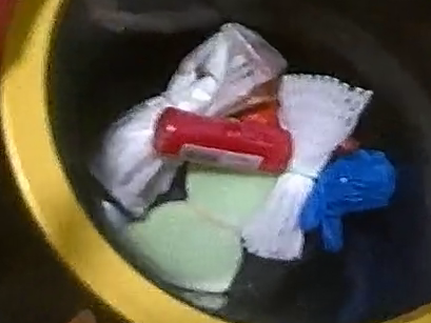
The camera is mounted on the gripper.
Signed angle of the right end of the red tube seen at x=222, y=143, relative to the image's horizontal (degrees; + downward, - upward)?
10
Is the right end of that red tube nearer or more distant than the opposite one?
more distant
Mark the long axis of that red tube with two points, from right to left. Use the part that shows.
x=290, y=154 and x=154, y=130
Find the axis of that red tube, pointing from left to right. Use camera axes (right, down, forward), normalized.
[0.90, 0.16, 0.41]
